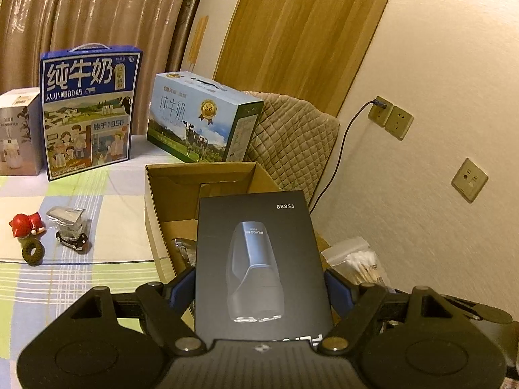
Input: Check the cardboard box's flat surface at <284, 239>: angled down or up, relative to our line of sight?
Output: up
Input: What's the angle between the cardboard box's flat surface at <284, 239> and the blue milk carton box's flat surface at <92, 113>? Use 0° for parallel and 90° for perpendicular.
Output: 84 deg
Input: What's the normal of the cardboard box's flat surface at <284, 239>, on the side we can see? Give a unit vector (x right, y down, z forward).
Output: [0.06, -0.75, -0.66]
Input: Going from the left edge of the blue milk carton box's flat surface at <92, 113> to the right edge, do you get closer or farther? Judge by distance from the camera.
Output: farther
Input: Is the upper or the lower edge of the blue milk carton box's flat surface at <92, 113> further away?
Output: the lower edge
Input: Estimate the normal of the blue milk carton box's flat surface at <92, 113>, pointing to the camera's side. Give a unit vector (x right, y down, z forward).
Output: [0.69, 0.58, -0.44]
